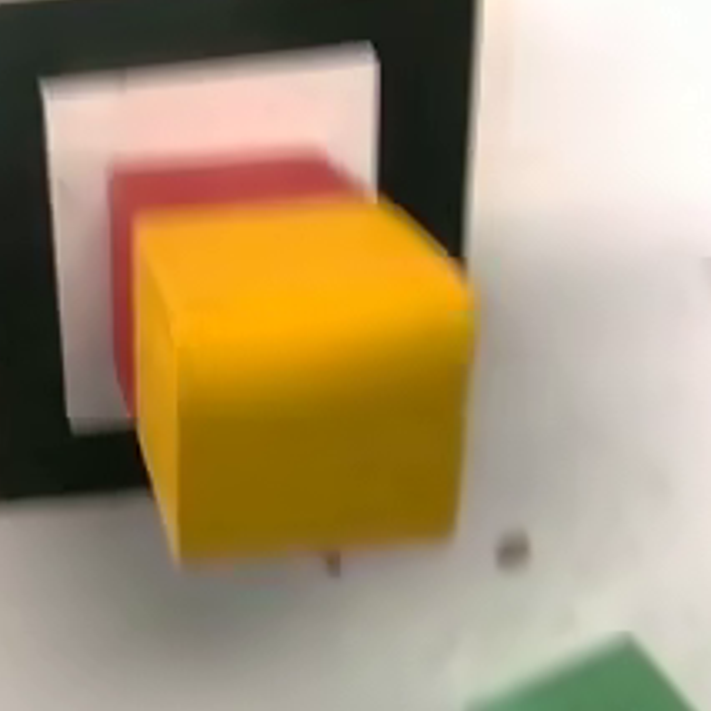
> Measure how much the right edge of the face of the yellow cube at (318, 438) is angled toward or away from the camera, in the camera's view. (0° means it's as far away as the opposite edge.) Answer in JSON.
{"direction": "away", "degrees": 18}
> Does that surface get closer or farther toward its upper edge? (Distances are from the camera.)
closer
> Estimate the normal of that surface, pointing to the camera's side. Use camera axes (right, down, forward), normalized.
x=0.30, y=0.42, z=-0.85
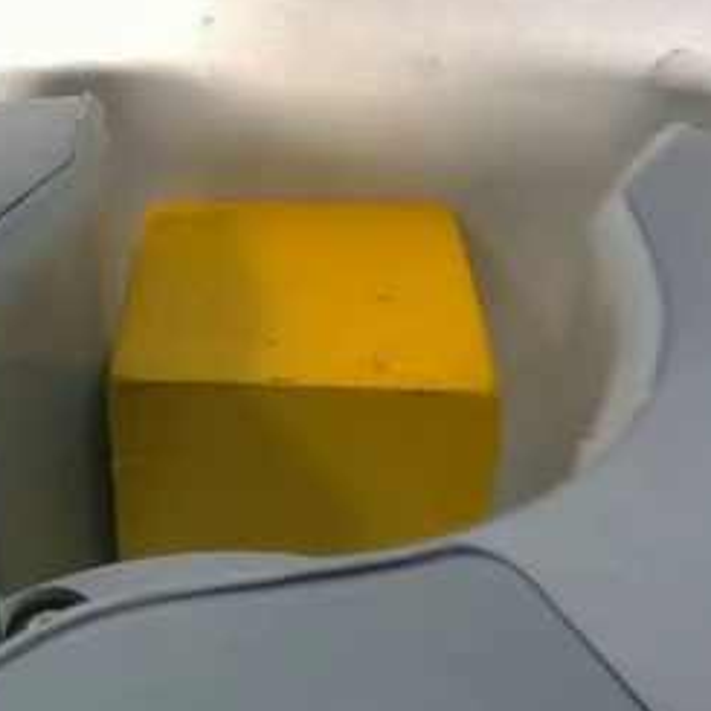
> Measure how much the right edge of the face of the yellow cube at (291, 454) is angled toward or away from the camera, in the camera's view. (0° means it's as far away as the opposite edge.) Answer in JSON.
{"direction": "away", "degrees": 1}
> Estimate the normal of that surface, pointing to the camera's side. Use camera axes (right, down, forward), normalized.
x=0.07, y=0.50, z=-0.86
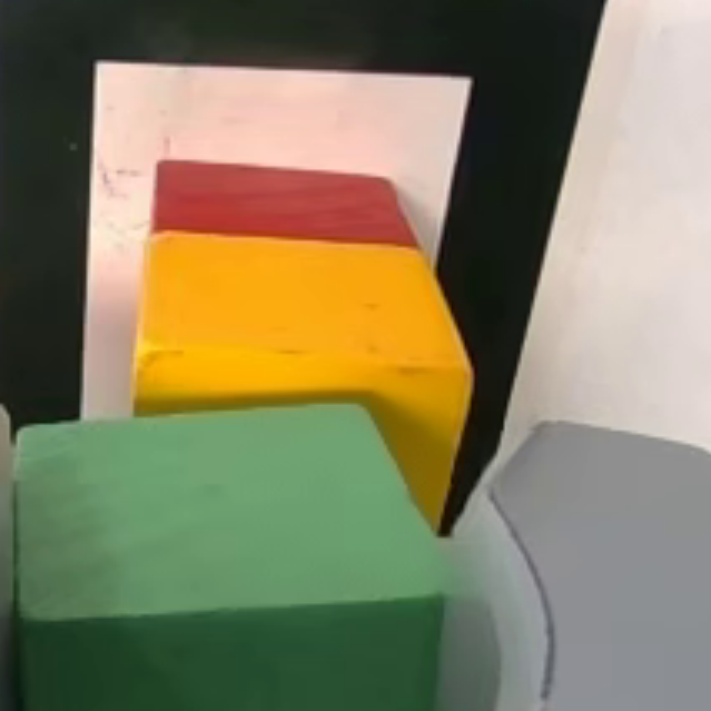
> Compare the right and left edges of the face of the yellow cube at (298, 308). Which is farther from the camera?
the right edge
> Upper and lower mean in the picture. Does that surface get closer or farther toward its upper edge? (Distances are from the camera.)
farther
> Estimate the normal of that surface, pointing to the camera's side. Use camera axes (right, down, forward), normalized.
x=0.15, y=-0.90, z=-0.41
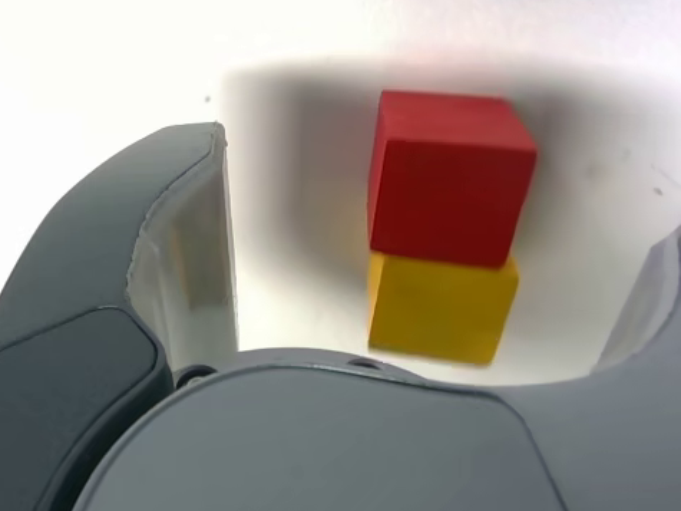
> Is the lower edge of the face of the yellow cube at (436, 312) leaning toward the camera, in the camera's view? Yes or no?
no
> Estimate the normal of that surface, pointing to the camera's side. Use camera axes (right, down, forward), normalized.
x=-0.04, y=0.57, z=-0.82
